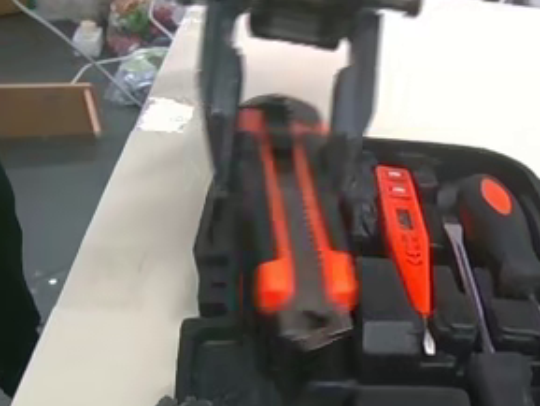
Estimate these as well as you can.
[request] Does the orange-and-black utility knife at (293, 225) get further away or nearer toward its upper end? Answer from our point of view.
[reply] Further away
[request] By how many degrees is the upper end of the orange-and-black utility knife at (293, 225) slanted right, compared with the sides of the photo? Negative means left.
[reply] -12
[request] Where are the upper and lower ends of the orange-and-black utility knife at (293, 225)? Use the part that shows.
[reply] (266, 96) and (319, 347)
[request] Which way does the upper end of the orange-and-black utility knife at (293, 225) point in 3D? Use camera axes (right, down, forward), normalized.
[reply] x=-0.09, y=-0.58, z=0.81
